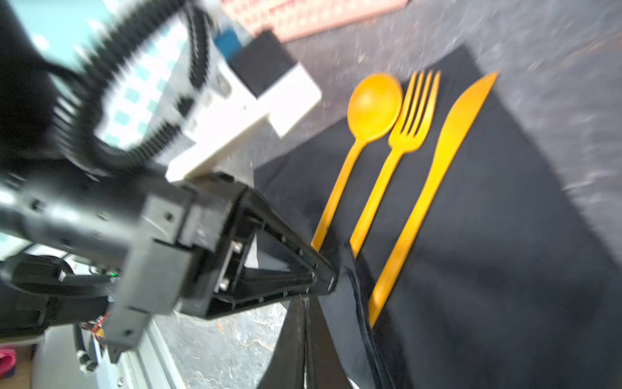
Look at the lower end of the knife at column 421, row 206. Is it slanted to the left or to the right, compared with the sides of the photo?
To the left.

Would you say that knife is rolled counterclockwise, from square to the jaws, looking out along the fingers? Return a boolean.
False

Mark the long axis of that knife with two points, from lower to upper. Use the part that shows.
column 367, row 323 and column 483, row 70

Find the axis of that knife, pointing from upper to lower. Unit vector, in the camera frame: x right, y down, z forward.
[-0.45, 0.89, -0.01]

